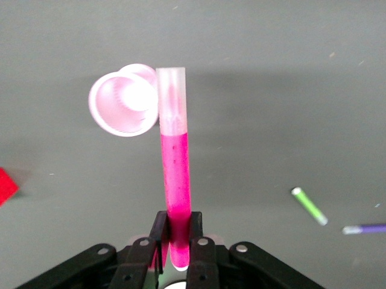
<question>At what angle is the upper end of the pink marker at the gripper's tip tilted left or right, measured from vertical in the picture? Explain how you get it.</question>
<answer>Ends: upper (x=168, y=68); lower (x=183, y=270)
Result: Left by 4°.</answer>
